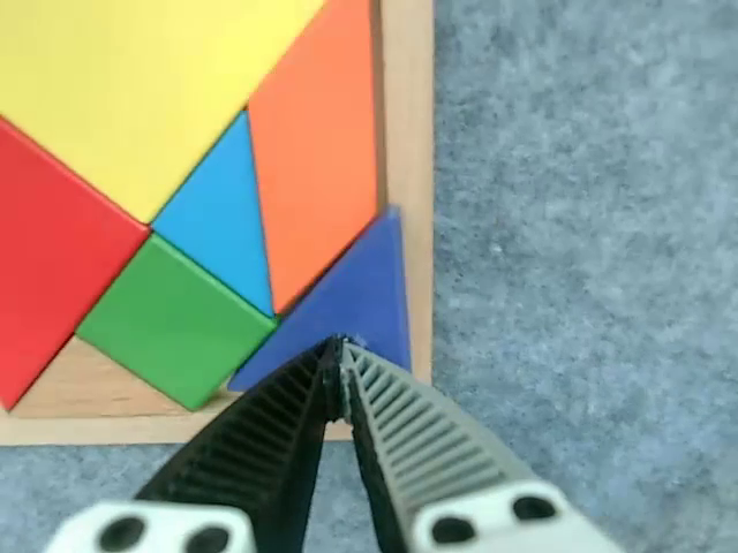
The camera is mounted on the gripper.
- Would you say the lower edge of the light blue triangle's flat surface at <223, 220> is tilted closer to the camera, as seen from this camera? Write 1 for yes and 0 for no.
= 0
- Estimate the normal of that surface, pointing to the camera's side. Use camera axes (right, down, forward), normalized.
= x=0.03, y=0.42, z=-0.91
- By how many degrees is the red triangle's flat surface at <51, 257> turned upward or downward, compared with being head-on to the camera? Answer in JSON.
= {"direction": "down", "degrees": 26}
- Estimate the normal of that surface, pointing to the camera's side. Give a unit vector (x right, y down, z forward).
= x=-0.03, y=0.41, z=-0.91
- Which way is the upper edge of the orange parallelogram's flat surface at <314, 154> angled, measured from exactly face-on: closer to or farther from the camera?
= closer
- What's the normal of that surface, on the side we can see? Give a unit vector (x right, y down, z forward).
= x=0.01, y=0.41, z=-0.91
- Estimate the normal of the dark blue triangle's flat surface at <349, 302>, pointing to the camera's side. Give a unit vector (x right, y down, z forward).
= x=-0.04, y=0.43, z=-0.90
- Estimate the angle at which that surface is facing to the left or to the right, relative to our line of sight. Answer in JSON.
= {"direction": "left", "degrees": 5}
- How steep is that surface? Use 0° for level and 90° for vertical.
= 4°
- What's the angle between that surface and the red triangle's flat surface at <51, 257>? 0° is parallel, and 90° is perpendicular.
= 1°
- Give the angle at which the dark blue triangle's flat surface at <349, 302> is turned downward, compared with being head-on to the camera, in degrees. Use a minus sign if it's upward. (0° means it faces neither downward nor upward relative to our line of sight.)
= 28
